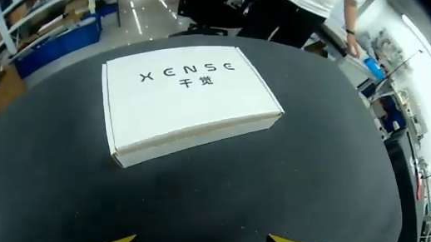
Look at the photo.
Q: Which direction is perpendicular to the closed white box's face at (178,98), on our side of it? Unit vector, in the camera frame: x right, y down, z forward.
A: (0.25, -0.56, -0.79)
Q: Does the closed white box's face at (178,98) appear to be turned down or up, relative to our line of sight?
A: Up
